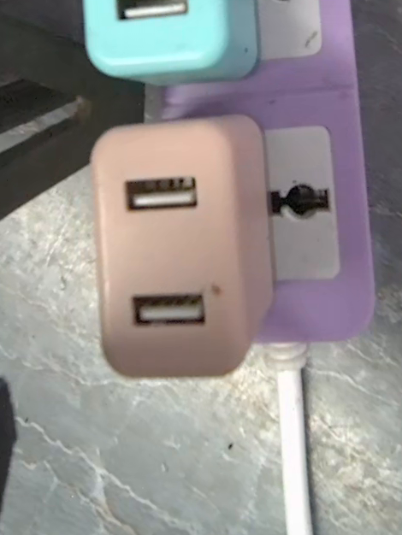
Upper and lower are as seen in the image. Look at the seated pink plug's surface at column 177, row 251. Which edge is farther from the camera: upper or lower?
The lower edge
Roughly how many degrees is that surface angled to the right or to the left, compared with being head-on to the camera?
13 deg to the left
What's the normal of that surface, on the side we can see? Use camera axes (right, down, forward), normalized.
(-0.18, 0.23, -0.96)
